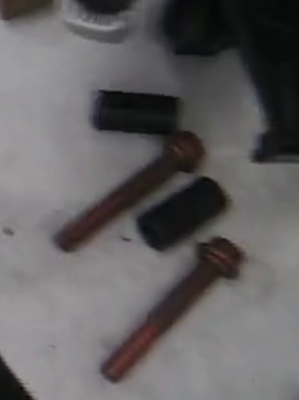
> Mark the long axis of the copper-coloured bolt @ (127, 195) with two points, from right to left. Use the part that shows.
(201, 141) and (58, 246)
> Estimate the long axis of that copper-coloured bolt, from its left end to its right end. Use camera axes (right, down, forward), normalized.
(0.74, -0.58, 0.35)
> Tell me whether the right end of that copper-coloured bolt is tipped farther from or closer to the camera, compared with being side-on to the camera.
farther
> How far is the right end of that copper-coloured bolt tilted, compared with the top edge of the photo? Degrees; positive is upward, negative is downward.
36
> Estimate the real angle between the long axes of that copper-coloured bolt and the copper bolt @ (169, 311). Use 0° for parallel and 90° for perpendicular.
8°
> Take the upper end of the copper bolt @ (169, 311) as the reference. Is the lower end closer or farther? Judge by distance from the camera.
closer
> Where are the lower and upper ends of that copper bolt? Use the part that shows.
(106, 378) and (233, 243)
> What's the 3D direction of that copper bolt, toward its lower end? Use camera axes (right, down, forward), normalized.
(-0.63, 0.68, -0.37)
